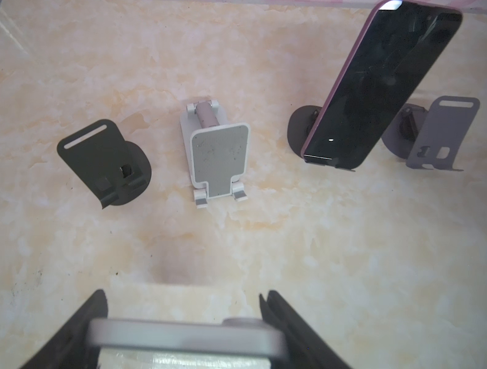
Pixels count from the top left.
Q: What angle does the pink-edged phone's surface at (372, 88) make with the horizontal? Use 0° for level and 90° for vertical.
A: 51 degrees
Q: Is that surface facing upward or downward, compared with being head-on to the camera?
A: down
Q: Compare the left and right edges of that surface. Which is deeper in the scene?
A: right
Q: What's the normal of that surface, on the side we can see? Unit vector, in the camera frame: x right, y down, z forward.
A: [0.09, 0.59, -0.80]
